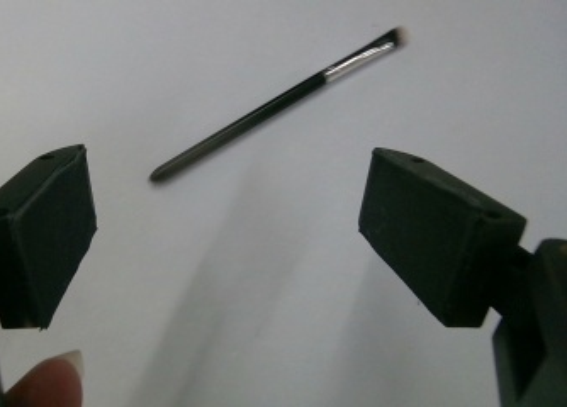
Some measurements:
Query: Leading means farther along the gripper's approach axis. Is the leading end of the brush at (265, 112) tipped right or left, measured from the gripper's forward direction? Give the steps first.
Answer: Ends: right (401, 33); left (150, 179)
Axis, left to right (right, down, forward): x=0.80, y=-0.52, z=0.30
Fingers: x=-0.19, y=-0.30, z=0.93
Result: right
